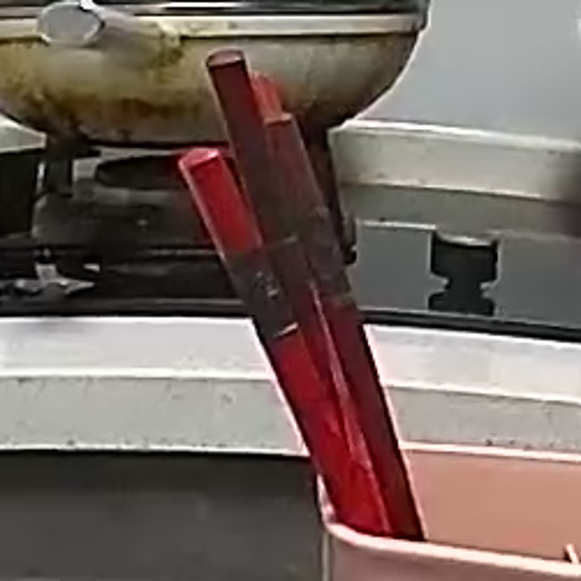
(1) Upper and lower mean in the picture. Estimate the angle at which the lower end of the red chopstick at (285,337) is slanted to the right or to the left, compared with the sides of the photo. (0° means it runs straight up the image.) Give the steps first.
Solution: Ends: lower (367,531); upper (196,147)
Result: 24 degrees right
